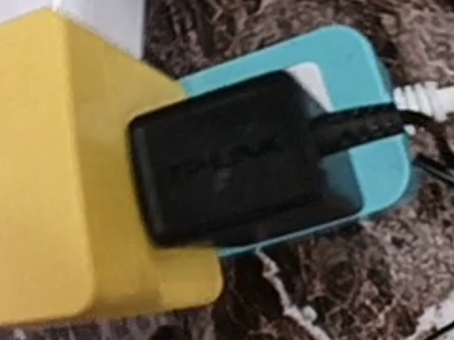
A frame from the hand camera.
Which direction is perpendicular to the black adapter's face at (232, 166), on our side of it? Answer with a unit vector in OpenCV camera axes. x=-0.33, y=-0.10, z=-0.94
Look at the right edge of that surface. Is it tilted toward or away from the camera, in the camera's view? Toward the camera.
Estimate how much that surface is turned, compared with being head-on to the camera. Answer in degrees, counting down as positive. -6
